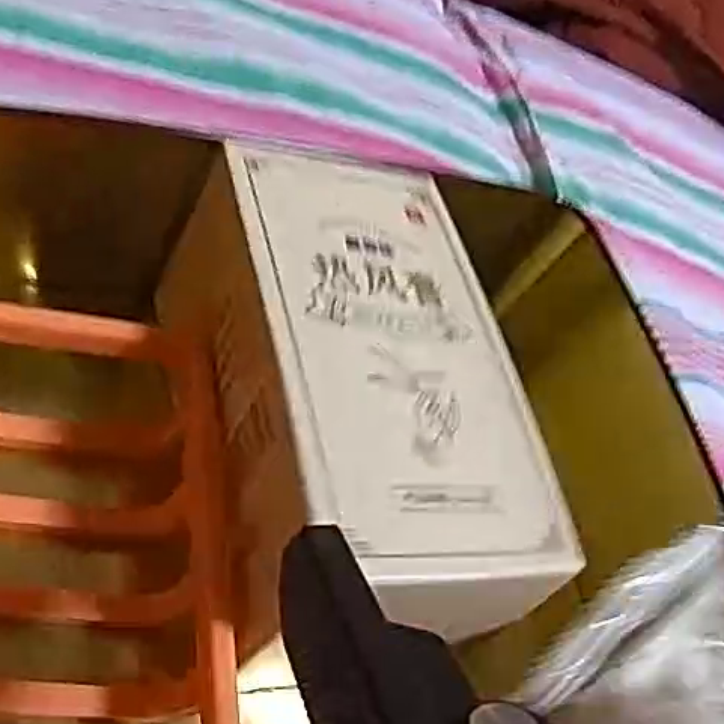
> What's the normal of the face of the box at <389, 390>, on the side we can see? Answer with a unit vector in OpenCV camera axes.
x=0.43, y=-0.59, z=-0.68
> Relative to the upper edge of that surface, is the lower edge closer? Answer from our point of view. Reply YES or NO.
YES
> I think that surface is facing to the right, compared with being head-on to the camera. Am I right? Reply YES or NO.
YES
